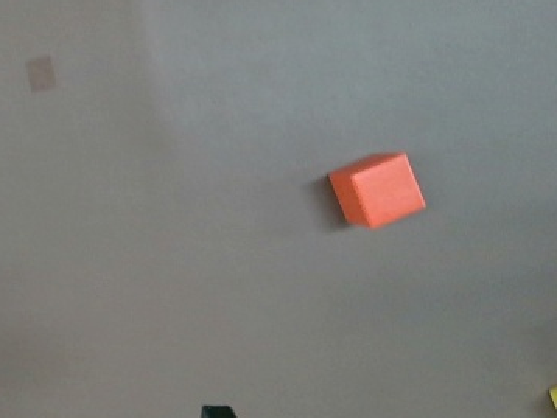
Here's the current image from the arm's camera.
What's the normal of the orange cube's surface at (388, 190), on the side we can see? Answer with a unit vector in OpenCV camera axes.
(0.29, 0.05, -0.96)
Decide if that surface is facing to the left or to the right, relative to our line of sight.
right
